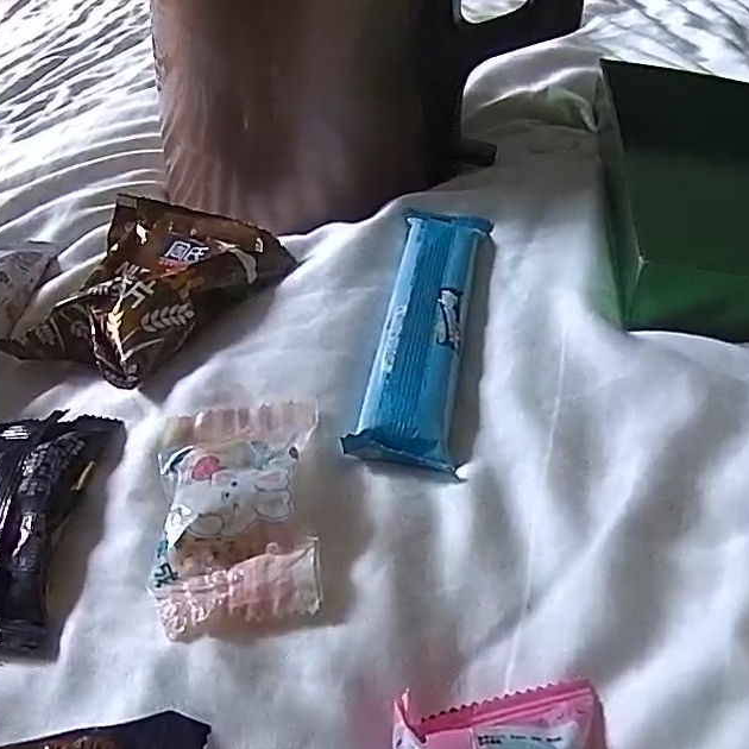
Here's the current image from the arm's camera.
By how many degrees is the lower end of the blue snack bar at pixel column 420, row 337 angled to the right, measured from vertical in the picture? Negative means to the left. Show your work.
Ends: lower column 397, row 465; upper column 446, row 210
Result: -11
